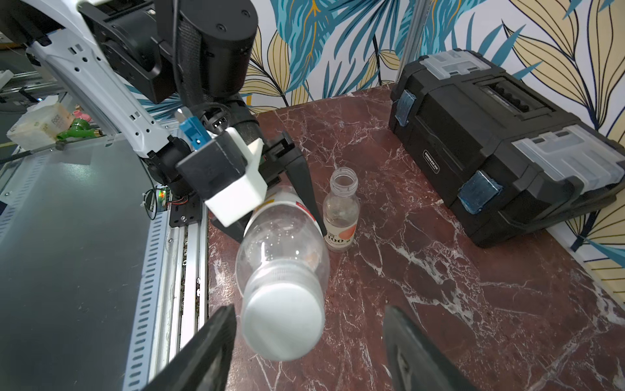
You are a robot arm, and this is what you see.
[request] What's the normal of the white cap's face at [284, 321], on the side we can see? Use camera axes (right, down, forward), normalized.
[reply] [0.08, 0.16, -0.98]
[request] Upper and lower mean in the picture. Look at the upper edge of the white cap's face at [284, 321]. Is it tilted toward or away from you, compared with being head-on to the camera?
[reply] Toward.
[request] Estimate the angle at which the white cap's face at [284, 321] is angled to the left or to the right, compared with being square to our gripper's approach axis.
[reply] Right by 3°.
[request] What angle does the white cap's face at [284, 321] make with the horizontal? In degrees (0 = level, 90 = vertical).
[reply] 44°.
